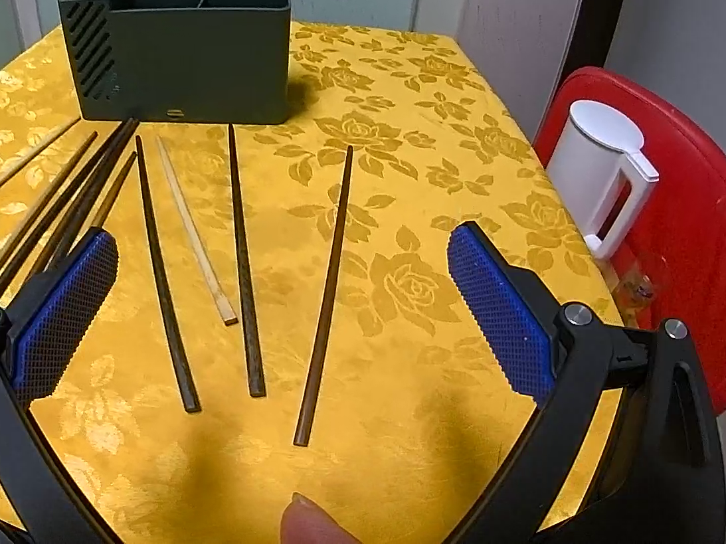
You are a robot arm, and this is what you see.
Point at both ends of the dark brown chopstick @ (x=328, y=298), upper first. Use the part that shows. (x=350, y=145) and (x=299, y=446)
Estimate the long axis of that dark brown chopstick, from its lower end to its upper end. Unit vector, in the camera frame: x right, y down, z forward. [0.06, -0.80, 0.60]
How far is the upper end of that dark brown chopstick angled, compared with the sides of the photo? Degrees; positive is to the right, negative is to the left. 10
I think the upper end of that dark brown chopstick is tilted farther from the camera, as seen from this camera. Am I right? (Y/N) Y
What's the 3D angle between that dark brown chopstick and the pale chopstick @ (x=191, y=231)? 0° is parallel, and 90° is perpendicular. 37 degrees
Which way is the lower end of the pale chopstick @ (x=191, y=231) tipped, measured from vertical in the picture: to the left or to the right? to the right
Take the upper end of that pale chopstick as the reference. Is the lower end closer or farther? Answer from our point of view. closer
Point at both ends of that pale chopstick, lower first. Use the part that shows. (x=231, y=324) and (x=156, y=135)
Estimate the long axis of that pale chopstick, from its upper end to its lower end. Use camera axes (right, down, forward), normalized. [0.54, 0.72, -0.43]
